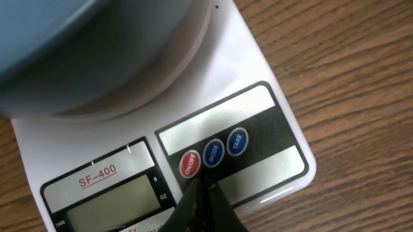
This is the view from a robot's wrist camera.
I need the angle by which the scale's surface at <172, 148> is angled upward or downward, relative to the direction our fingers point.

30° up

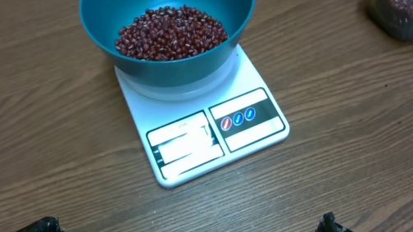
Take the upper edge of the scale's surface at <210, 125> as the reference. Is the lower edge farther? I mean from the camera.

no

